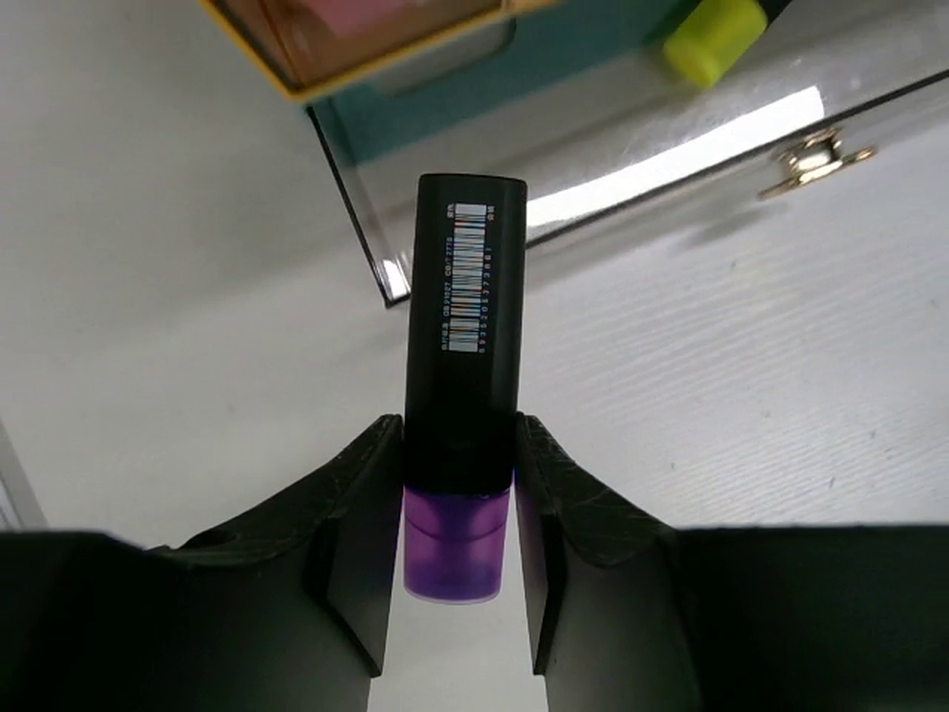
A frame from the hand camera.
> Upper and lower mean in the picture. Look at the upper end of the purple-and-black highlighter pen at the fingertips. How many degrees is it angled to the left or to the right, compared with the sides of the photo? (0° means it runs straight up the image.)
To the right by 4°.
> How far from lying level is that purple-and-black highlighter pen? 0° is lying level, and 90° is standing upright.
7°.
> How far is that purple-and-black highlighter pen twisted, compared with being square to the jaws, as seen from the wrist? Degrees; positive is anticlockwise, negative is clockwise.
-6
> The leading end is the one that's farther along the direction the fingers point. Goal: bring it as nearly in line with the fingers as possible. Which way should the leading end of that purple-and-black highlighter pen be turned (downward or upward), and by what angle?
Turn it downward by 50°.
